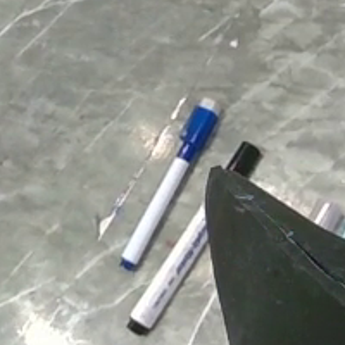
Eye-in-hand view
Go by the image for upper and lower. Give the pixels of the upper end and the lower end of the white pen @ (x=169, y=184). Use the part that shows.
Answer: (x=213, y=101) and (x=125, y=268)
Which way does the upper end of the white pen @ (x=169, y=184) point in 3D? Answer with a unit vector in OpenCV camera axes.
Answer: (0.46, -0.88, 0.09)
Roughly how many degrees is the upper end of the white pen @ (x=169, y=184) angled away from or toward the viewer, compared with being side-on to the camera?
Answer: 4° away
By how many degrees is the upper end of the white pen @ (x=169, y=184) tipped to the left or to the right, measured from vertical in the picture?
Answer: 28° right
